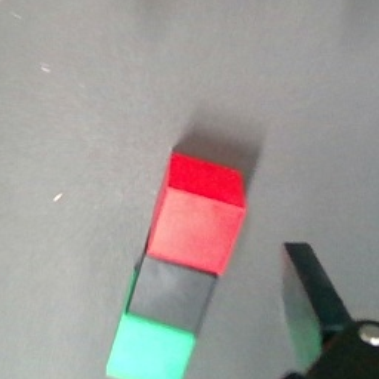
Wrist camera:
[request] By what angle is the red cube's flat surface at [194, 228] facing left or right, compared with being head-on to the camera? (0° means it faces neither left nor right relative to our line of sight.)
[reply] 2 degrees left.
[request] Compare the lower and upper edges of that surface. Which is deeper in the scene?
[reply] Lower.
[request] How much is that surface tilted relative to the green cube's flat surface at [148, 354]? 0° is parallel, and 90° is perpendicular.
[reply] 4 degrees.
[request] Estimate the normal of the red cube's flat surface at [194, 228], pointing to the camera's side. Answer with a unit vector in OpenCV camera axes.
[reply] x=-0.04, y=0.40, z=-0.92
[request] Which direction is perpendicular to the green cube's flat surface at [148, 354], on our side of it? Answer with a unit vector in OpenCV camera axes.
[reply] x=0.01, y=0.34, z=-0.94
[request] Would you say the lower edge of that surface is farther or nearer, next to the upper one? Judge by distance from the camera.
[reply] Farther.
